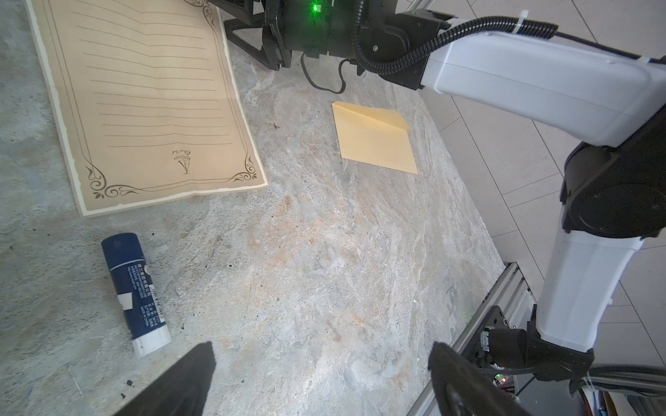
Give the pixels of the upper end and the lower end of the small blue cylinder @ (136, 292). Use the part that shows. (120, 233) and (152, 351)
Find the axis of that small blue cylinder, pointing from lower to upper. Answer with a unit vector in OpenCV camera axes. (-0.39, -0.91, 0.16)
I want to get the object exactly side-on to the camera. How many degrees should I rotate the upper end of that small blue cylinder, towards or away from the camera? turn it 8 degrees towards the camera
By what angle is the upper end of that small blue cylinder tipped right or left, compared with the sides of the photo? 16 degrees left
